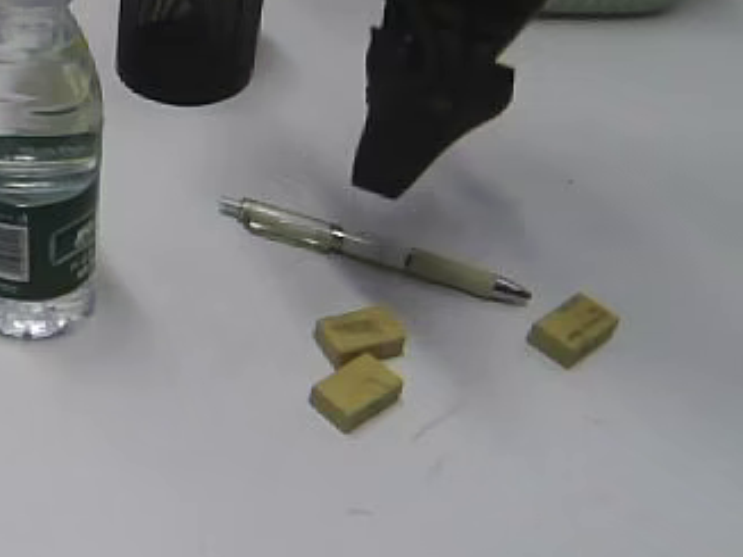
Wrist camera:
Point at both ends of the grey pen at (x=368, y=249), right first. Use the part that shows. (x=531, y=295) and (x=218, y=207)
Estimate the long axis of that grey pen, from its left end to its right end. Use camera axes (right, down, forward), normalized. [0.95, 0.30, -0.09]
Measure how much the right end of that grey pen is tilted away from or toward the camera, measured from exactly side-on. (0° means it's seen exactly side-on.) Toward by 6 deg.
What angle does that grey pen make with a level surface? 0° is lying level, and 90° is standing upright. 1 deg.
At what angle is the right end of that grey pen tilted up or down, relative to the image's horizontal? Down by 16 deg.
